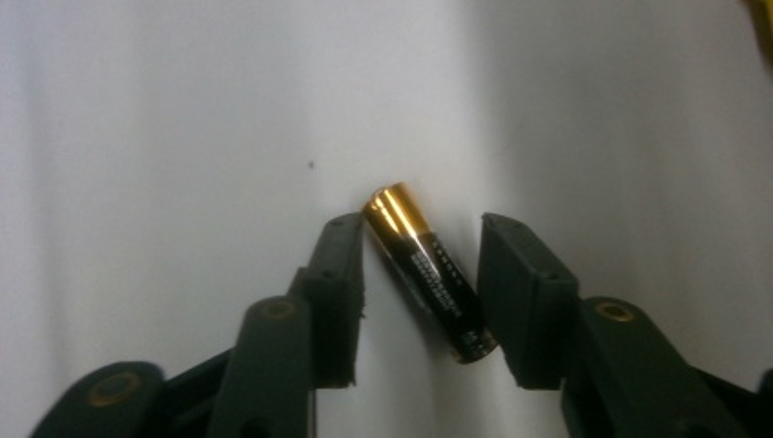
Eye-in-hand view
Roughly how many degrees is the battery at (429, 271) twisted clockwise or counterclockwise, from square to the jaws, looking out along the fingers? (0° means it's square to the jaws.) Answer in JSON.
{"direction": "counterclockwise", "degrees": 35}
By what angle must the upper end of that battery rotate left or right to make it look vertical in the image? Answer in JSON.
{"turn": "right", "degrees": 33}
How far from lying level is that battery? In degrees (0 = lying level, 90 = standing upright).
3°
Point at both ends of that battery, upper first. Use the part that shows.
(376, 192) and (485, 356)
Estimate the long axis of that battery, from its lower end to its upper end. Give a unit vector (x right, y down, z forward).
[-0.55, -0.83, -0.04]
